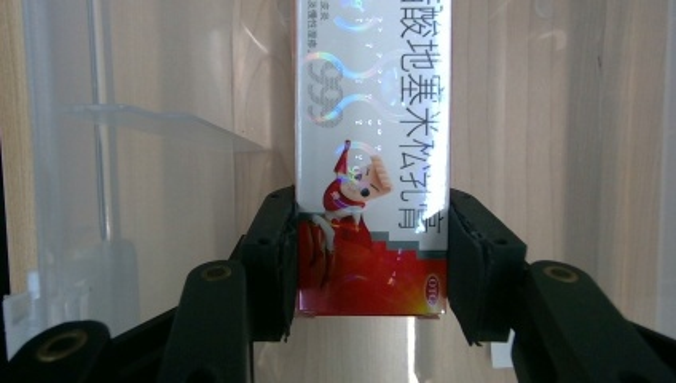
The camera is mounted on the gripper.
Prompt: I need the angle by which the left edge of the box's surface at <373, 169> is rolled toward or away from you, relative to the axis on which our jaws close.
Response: 3 degrees away.

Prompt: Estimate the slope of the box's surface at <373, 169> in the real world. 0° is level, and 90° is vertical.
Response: 4 degrees.

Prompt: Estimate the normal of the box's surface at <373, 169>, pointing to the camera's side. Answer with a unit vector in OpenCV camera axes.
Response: (-0.05, 0.04, -1.00)

